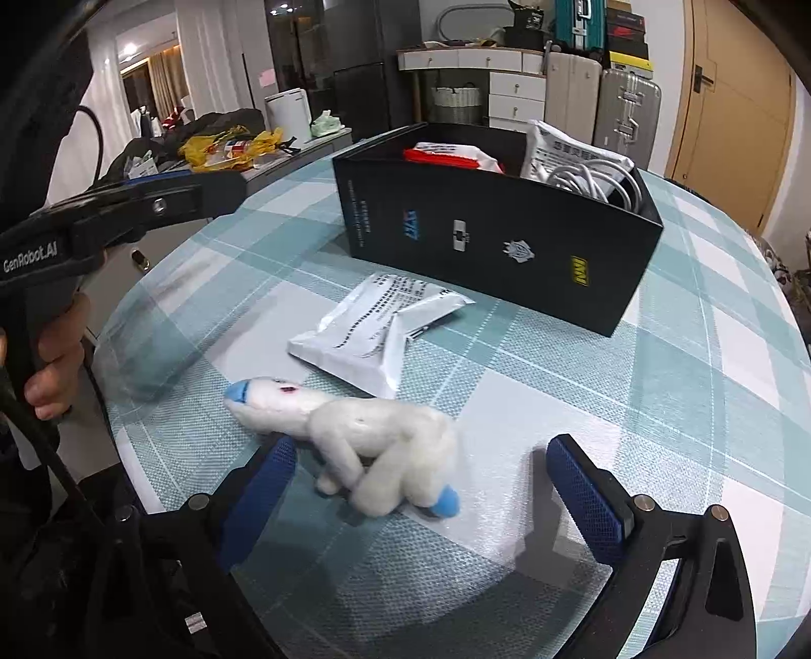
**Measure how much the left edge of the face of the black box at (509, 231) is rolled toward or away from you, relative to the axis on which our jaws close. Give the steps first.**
Normal (right, down, forward): x=-0.48, y=0.67, z=-0.56
Line between the fingertips: x=1.00, y=0.00, z=-0.05
Result: Away by 27 degrees

